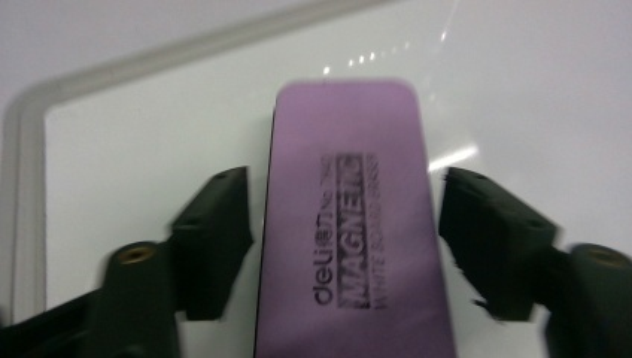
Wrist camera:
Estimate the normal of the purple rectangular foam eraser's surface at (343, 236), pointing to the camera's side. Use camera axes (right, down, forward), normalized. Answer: [0.00, -0.42, -0.91]
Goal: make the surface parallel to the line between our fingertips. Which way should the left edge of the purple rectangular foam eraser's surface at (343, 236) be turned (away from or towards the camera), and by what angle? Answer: 0°
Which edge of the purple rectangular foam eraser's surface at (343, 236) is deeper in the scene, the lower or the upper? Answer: Upper
